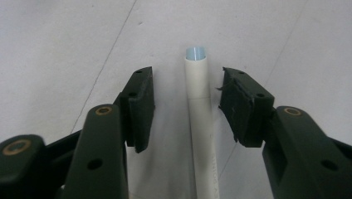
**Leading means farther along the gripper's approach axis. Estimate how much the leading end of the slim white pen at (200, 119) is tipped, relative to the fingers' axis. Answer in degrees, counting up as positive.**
75

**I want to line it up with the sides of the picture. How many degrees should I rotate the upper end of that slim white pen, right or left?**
Turn it right by 5 deg

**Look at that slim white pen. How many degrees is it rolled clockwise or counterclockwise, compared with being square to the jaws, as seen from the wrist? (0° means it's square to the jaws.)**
Counterclockwise by 6 deg

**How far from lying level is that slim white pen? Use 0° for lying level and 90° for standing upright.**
0 deg

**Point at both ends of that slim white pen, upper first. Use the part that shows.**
(194, 47) and (207, 198)

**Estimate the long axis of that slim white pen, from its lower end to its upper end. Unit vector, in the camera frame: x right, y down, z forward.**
x=-0.09, y=-1.00, z=-0.04

